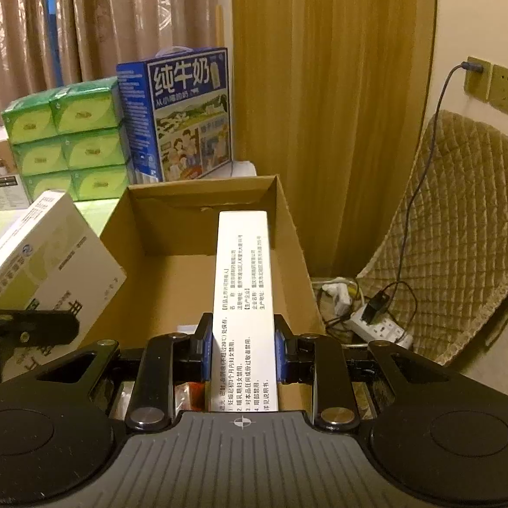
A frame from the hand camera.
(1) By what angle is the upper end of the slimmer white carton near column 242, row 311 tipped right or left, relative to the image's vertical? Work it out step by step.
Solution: Ends: upper column 242, row 211; lower column 243, row 412
Result: 0°
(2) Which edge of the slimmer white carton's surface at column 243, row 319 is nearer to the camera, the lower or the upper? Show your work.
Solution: Normal (right, down, forward): x=-0.01, y=-0.62, z=-0.78
Result: lower
